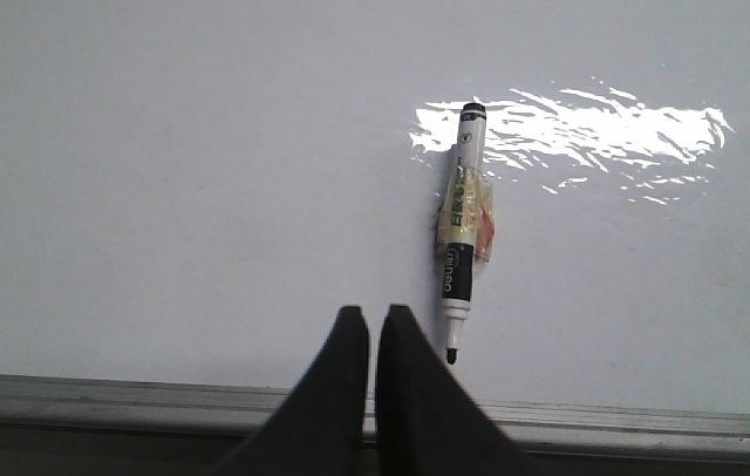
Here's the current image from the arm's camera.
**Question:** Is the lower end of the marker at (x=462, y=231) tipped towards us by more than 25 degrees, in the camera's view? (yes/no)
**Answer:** No.

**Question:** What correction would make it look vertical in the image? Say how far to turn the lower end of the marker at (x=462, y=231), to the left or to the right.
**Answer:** Turn it 4 degrees right.

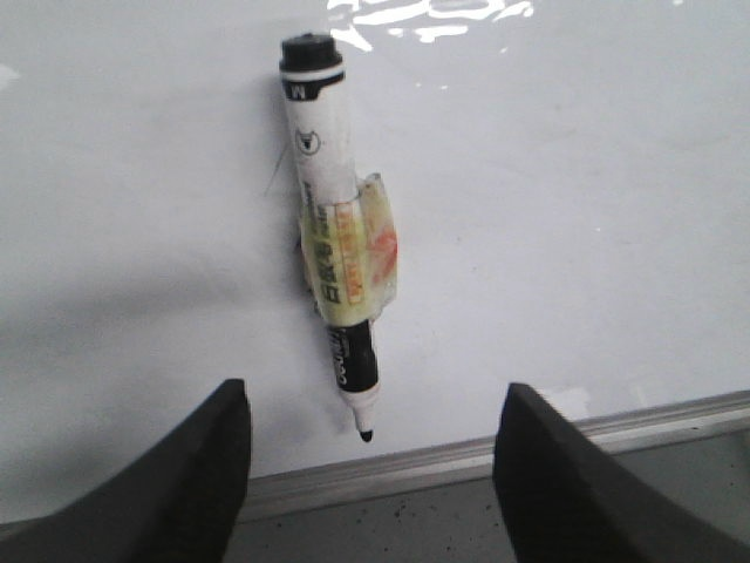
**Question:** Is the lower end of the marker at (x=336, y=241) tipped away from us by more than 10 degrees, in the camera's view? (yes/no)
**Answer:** Yes.

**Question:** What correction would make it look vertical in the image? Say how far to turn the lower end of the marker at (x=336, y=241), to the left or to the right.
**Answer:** Turn it 8 degrees left.

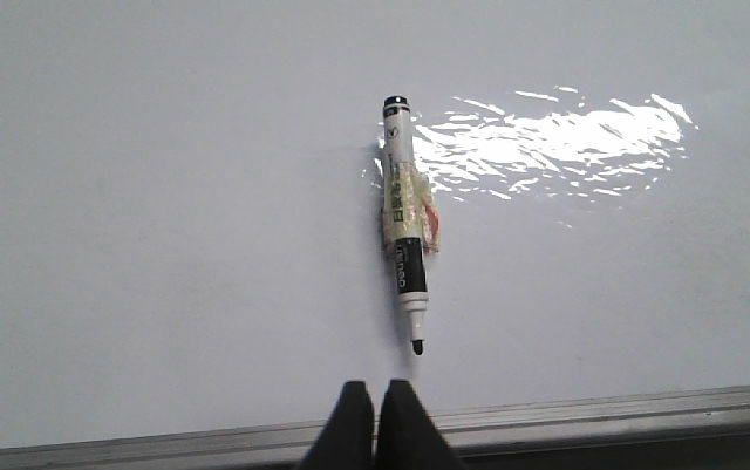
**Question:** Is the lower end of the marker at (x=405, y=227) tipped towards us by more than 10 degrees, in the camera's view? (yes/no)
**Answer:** Yes.

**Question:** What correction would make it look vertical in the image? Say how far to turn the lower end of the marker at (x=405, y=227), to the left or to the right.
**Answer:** Turn it 6 degrees left.

